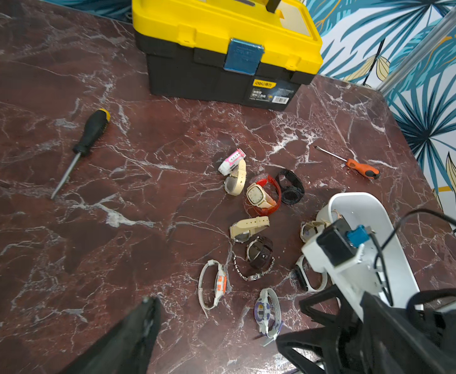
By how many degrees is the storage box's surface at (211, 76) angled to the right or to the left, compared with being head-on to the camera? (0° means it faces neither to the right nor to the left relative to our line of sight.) 6° right
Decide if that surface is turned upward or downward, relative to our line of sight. Down
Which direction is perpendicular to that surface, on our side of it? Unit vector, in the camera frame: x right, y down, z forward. x=0.13, y=0.96, z=-0.26
